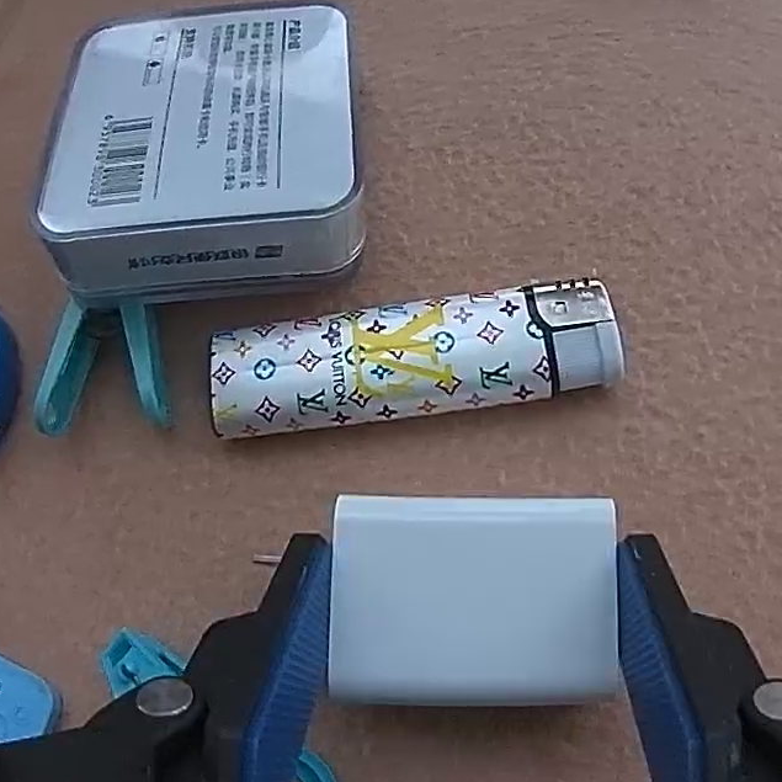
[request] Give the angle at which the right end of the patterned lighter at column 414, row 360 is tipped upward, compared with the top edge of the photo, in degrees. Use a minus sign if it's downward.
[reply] 9
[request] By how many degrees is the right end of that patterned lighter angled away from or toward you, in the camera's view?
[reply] toward by 4 degrees
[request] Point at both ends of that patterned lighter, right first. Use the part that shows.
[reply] column 619, row 329 and column 208, row 391
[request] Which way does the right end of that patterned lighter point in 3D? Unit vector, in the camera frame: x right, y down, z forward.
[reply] x=0.98, y=-0.15, z=-0.10
